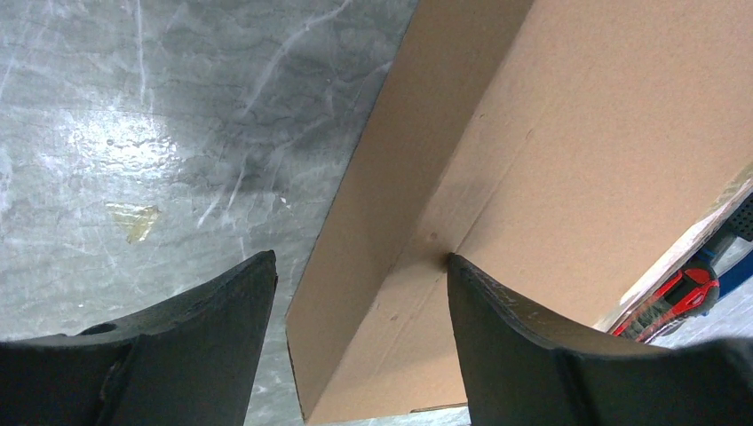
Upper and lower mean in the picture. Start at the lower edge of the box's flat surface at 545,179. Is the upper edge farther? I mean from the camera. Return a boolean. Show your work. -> Normal (right, down, forward): x=0.33, y=0.55, z=-0.77
Result: False
